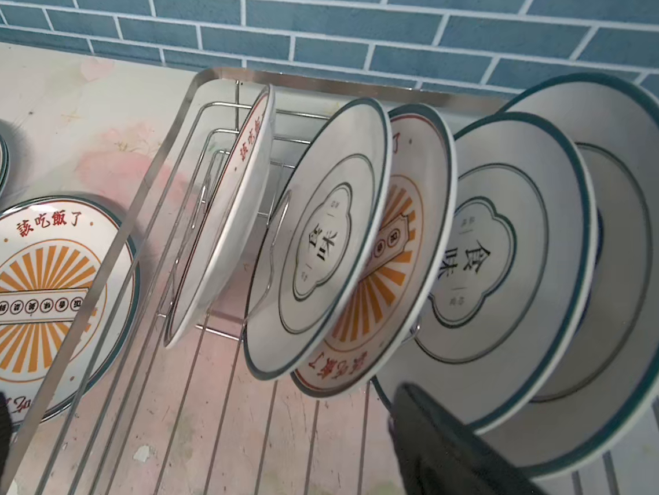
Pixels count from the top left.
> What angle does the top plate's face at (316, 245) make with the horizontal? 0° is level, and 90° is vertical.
65 degrees
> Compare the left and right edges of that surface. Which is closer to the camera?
right
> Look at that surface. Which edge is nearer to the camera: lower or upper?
lower
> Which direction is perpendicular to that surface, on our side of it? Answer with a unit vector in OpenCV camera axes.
(-0.83, -0.38, -0.42)
